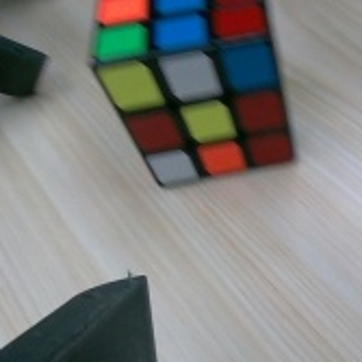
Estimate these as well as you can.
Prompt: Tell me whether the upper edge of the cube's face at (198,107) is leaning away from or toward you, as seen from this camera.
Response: Toward me

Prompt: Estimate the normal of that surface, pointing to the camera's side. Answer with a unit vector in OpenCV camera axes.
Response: x=0.02, y=0.72, z=-0.69

